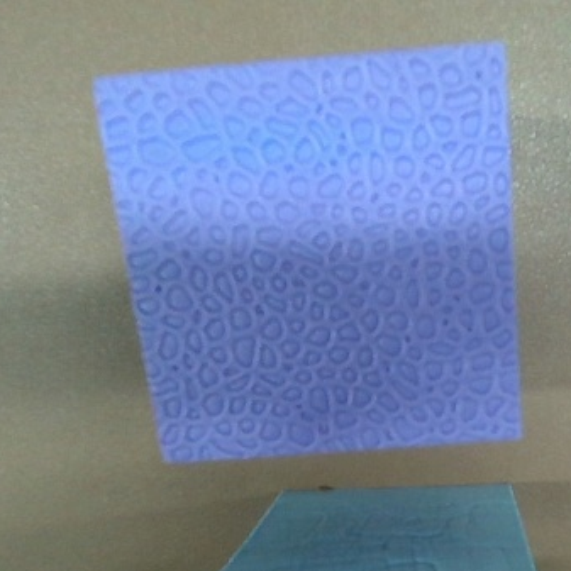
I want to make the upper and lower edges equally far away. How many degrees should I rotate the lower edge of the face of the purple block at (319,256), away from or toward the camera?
Turn it toward the camera by 5°
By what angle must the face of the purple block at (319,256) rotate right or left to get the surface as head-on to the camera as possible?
Turn it right by 10°
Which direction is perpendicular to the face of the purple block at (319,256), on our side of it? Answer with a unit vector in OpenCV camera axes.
x=-0.22, y=0.14, z=-0.97
